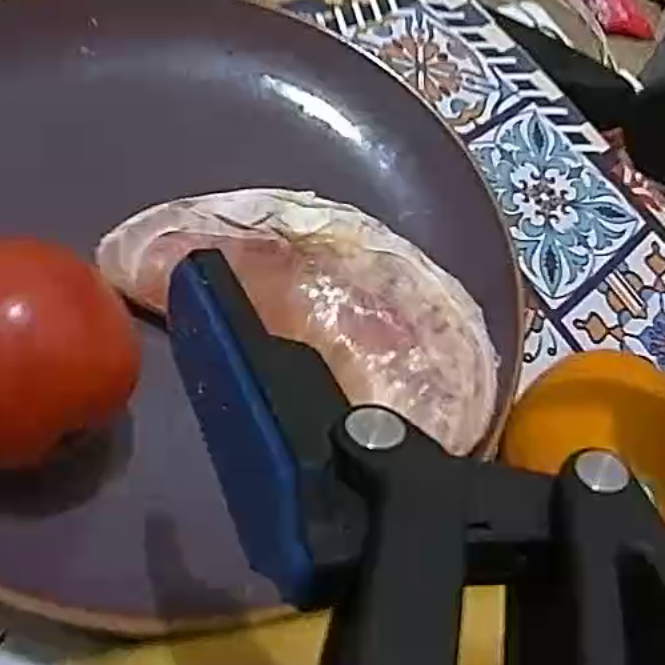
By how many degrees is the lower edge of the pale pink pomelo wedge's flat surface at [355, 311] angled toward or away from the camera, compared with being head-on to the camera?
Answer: 18 degrees toward.
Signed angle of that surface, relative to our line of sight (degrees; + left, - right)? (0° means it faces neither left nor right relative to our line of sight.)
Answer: -8
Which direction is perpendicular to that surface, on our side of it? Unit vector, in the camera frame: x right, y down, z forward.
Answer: x=0.10, y=-0.28, z=-0.96
